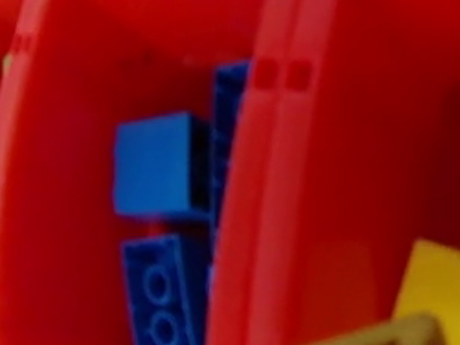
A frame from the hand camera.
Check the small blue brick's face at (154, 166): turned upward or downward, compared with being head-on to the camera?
Up.
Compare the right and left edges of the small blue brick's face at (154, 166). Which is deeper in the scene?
Left.
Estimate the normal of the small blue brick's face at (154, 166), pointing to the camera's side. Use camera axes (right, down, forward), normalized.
x=-0.59, y=-0.18, z=-0.78
